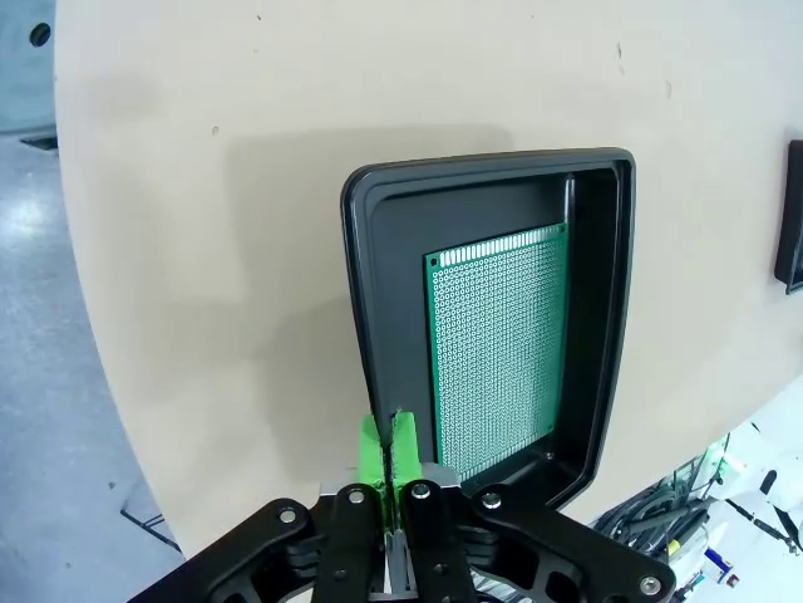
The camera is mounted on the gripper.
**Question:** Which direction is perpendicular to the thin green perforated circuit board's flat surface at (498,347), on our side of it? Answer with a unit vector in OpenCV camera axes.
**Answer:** x=0.49, y=0.31, z=-0.81

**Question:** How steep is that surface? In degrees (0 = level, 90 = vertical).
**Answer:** 8°

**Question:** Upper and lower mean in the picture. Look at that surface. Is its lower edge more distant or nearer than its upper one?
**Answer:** more distant

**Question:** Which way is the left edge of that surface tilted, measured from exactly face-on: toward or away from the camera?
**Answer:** toward the camera

